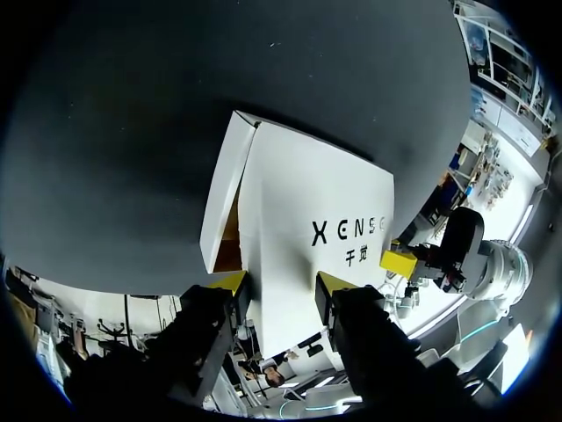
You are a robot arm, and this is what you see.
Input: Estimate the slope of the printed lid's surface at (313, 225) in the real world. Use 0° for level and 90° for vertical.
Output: 34°
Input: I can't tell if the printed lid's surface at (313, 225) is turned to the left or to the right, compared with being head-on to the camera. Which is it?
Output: To the right
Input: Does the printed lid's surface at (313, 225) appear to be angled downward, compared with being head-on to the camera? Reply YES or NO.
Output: YES
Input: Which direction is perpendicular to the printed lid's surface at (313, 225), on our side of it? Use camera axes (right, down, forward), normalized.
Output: [0.58, 0.11, -0.81]
